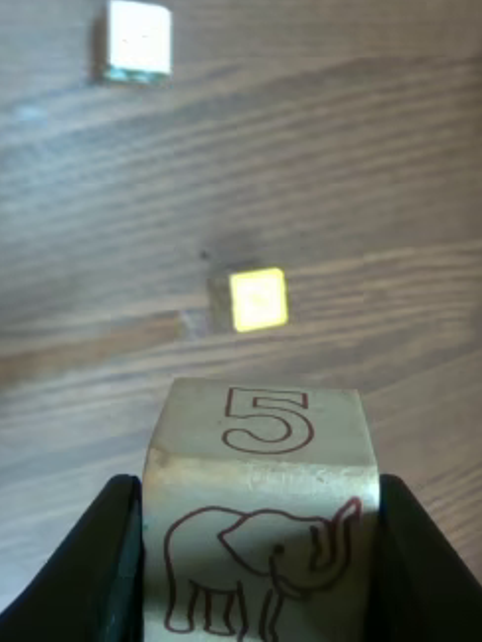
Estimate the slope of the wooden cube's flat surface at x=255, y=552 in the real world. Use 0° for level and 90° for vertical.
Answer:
25 deg
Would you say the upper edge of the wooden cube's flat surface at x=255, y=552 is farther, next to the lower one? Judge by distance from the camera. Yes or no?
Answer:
No
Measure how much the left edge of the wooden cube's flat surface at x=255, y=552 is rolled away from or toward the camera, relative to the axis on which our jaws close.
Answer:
Away by 2 deg
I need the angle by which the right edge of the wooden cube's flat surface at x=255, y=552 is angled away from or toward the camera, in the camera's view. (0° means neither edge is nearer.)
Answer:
Toward by 1 deg
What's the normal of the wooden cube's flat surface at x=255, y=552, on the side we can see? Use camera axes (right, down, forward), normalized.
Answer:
[-0.04, 0.20, -0.98]
